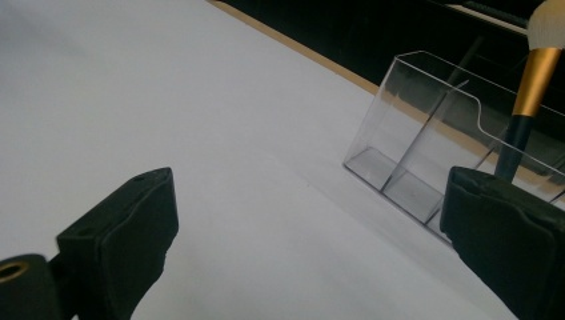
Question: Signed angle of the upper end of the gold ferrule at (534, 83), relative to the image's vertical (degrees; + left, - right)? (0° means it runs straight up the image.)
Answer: -19

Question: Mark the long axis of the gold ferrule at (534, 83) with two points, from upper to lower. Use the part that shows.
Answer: (546, 48) and (523, 115)

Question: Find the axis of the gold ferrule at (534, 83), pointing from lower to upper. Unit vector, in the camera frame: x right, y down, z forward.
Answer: [0.26, -0.96, -0.06]

